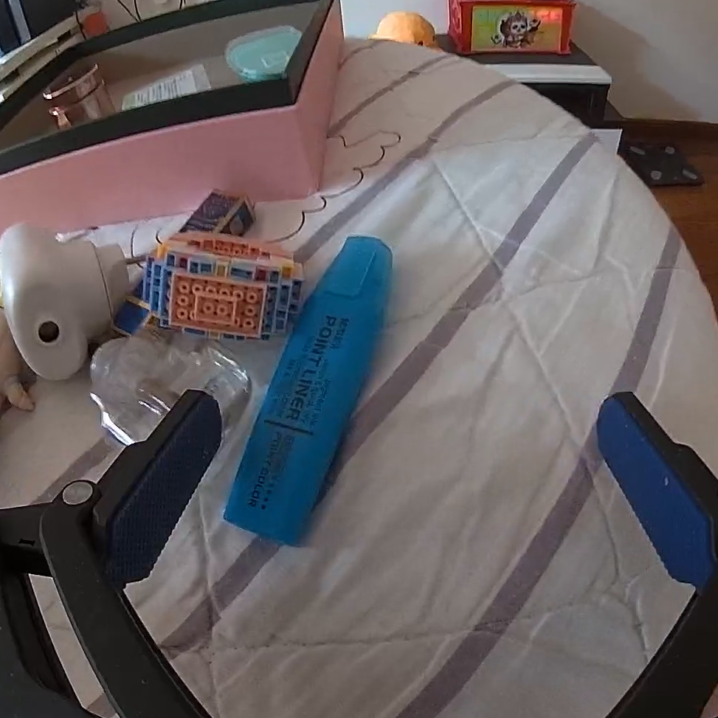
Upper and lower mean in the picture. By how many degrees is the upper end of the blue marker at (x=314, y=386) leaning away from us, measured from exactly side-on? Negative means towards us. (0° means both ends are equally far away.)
23
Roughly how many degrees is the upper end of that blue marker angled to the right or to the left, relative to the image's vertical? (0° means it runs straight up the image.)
right by 23 degrees
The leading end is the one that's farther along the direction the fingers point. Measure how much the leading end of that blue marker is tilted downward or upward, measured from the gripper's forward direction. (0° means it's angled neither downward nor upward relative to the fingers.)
up by 35 degrees
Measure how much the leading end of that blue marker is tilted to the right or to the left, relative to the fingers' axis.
right by 19 degrees
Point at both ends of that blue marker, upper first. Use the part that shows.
(x=378, y=239) and (x=255, y=533)
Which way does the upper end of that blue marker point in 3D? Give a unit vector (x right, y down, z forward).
x=0.32, y=-0.84, z=0.43
